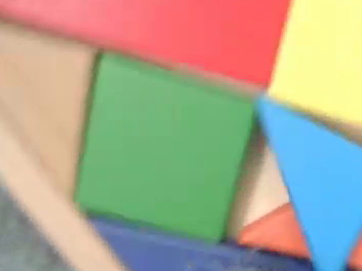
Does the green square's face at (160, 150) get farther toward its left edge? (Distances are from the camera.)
Yes.
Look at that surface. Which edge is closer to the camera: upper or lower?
Upper.
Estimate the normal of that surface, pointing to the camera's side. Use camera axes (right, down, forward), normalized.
(-0.19, 0.19, -0.96)
